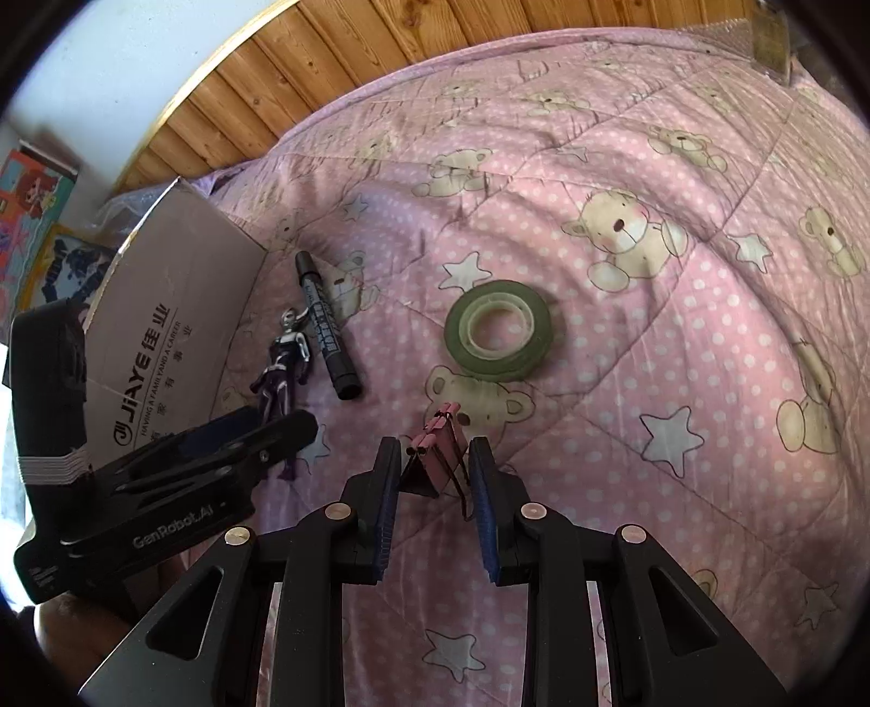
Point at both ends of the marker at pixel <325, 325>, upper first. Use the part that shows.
<301, 250> and <352, 399>
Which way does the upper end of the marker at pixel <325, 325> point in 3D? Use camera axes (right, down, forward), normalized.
(-0.44, -0.72, 0.53)
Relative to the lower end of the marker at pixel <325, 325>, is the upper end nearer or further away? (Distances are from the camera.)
Further away.
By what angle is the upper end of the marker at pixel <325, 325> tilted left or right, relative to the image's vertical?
Left by 19°.
